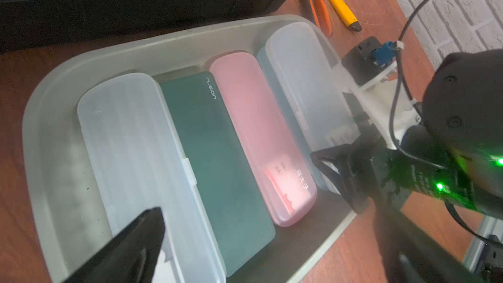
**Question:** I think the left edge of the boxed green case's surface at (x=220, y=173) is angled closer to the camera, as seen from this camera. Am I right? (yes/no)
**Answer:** yes

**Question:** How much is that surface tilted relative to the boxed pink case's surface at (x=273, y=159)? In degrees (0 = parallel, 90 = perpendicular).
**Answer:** 8 deg

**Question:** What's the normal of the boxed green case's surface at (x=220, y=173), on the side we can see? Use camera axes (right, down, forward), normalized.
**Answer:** x=0.45, y=-0.22, z=-0.87

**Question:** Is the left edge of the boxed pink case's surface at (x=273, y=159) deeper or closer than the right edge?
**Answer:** closer

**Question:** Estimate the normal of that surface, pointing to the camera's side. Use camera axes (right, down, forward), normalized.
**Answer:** x=0.33, y=-0.18, z=-0.93

